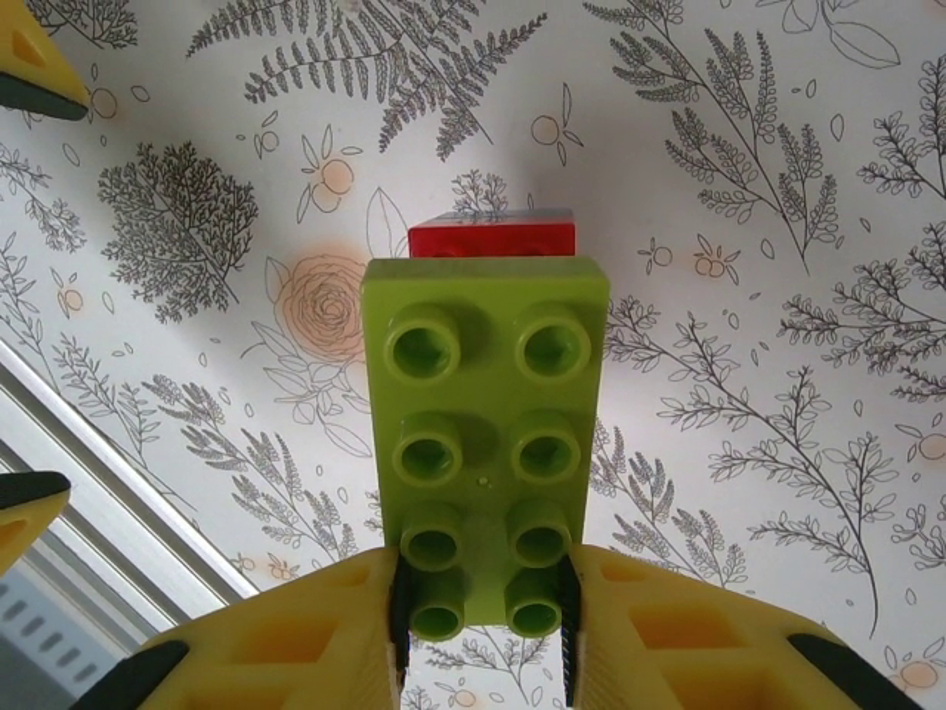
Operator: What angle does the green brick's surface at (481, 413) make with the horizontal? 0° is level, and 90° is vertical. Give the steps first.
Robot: Normal (right, down, forward): (0.00, 0.41, -0.91)
Up: (-0.15, 0.31, -0.94)
Result: 10 degrees
